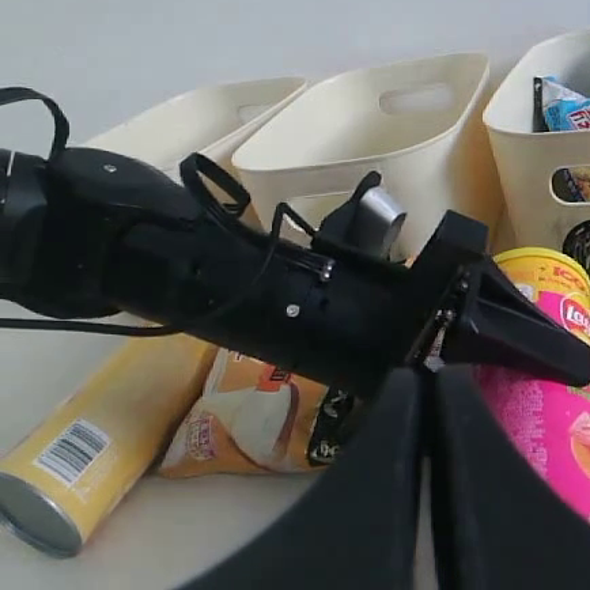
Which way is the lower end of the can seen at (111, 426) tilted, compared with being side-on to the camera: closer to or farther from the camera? closer
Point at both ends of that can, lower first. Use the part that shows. (17, 535) and (193, 332)
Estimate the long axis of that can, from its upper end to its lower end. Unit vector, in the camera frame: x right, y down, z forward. x=-0.42, y=0.59, z=-0.69
